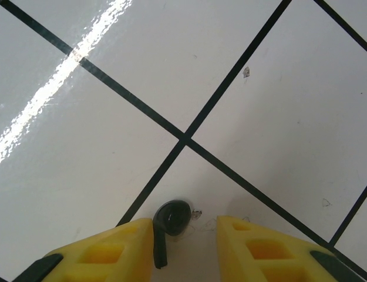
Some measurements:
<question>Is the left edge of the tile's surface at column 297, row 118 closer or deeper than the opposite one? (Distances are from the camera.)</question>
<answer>Closer.</answer>
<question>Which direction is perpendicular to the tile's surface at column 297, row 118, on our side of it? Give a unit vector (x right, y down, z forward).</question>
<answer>x=0.17, y=0.03, z=-0.99</answer>
